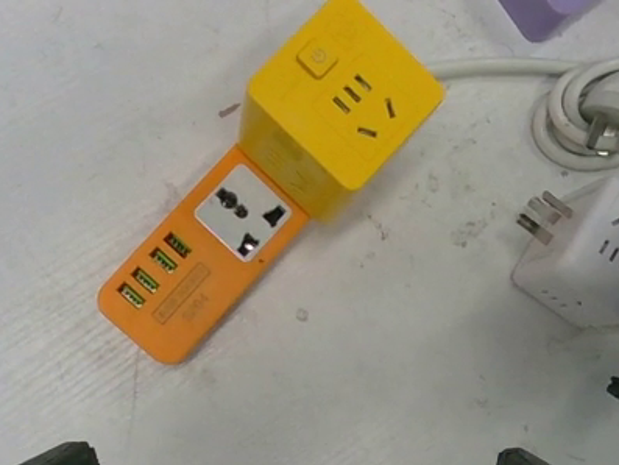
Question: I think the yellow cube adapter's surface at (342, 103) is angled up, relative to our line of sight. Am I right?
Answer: yes

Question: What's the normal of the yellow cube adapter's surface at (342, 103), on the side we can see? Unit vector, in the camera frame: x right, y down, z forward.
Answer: x=0.15, y=-0.20, z=-0.97

